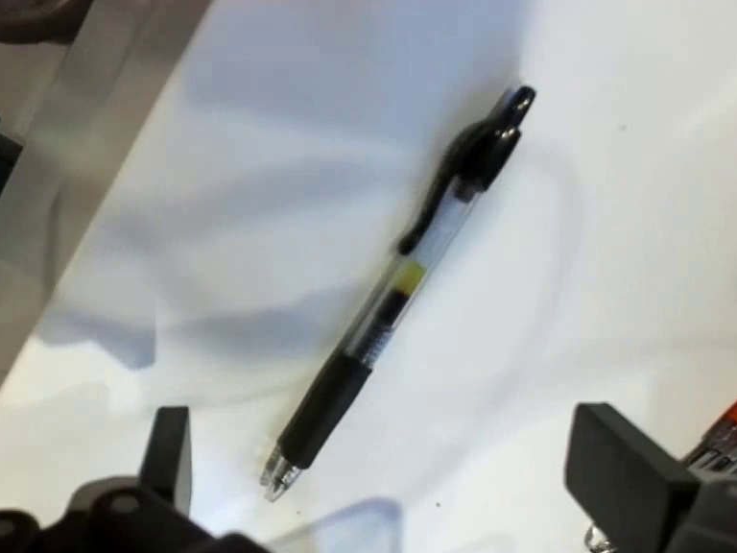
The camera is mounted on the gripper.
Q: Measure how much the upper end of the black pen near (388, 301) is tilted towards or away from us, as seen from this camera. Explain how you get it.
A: Ends: upper (522, 82); lower (268, 498)
Axis, lower to upper (right, down, forward): (0.51, -0.86, -0.05)
Result: towards us by 4°
